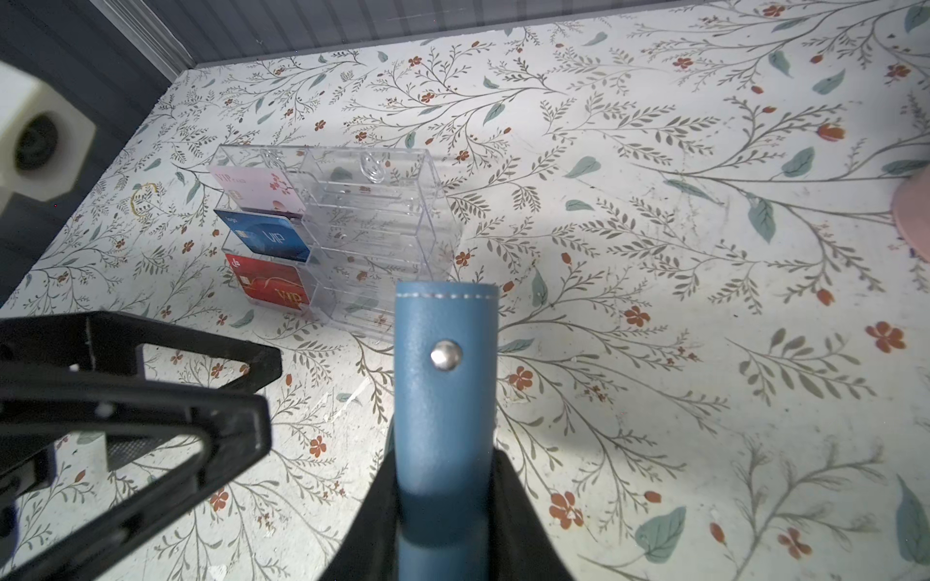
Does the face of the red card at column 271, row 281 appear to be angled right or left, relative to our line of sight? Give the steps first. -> Normal (right, down, forward): [-0.34, 0.57, -0.75]
Result: Left
